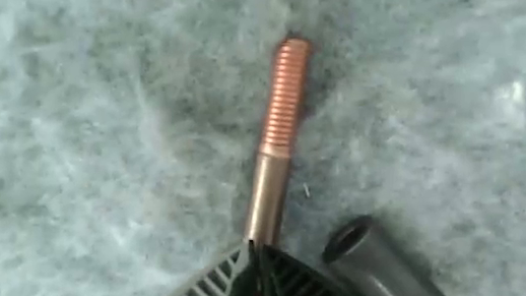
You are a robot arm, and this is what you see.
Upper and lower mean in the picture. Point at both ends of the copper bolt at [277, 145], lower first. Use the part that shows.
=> [260, 246] and [295, 37]
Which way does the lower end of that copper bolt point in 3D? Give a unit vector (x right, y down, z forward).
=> x=-0.17, y=0.98, z=0.10
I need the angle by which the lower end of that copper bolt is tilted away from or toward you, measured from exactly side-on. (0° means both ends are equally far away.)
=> 5° away
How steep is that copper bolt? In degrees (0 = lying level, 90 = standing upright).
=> 4°
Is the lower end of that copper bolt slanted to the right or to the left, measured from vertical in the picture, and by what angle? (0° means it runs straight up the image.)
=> 10° left
